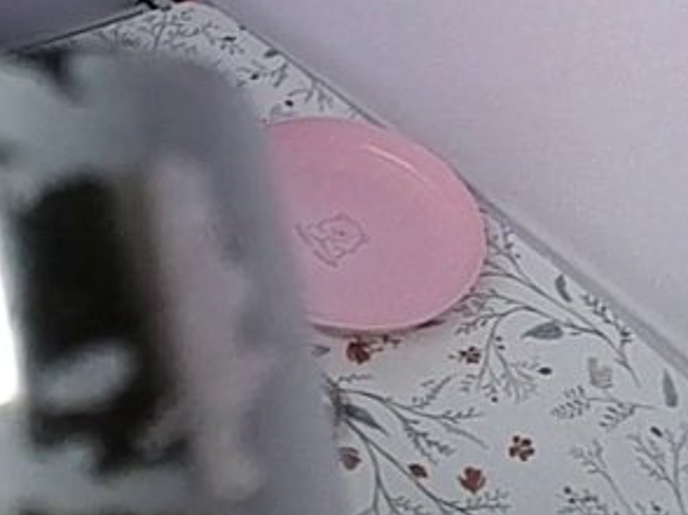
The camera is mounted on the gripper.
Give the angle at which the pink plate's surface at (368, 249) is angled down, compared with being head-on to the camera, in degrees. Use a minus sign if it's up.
-44
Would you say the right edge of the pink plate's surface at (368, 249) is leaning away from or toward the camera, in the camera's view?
away
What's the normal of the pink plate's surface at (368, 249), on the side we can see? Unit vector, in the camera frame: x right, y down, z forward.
[0.19, -0.67, -0.72]
